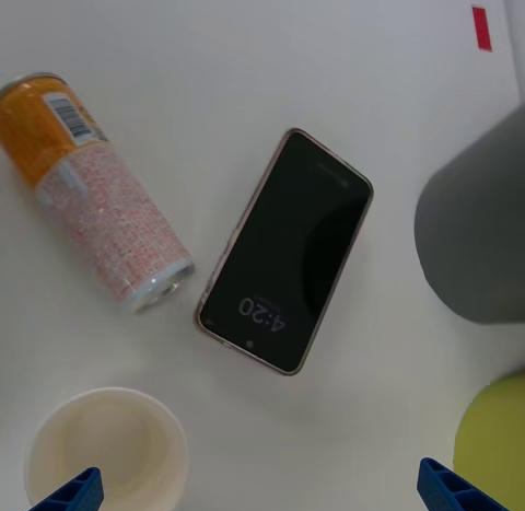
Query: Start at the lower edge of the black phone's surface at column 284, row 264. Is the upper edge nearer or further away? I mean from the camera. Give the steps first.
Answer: Normal (right, down, forward): [0.36, -0.28, -0.89]
Result: further away
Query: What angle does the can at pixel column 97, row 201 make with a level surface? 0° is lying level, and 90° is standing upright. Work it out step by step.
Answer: Ends: upper column 14, row 79; lower column 163, row 297
Axis, lower to upper (right, down, forward): [-0.55, -0.83, 0.04]
Up: [0.35, -0.29, -0.89]
Result: 0°
